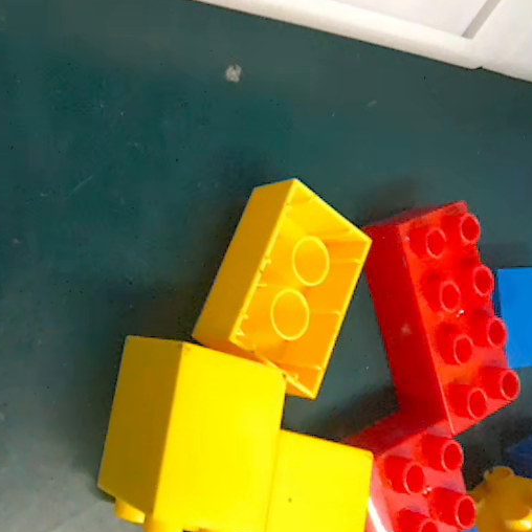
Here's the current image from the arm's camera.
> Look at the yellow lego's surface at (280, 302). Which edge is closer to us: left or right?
the left edge
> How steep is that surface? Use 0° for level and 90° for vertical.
1 degree
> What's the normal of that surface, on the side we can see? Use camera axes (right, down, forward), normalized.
[0.59, -0.02, -0.81]
